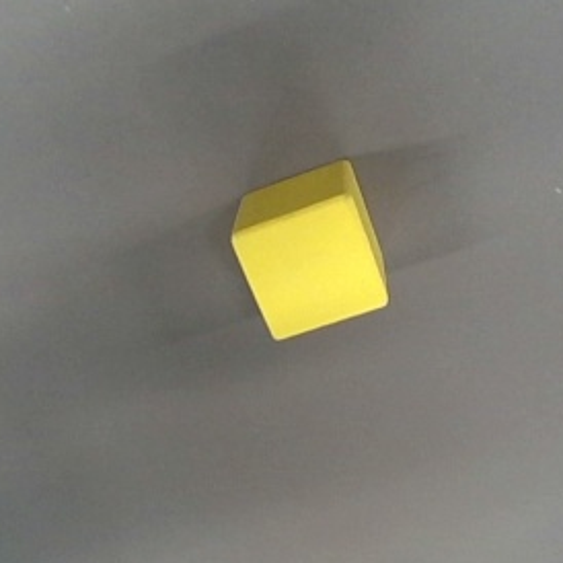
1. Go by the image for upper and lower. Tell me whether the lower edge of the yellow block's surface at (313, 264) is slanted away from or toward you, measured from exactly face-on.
Away from me.
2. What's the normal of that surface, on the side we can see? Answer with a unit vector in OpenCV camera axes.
x=-0.11, y=0.42, z=-0.90
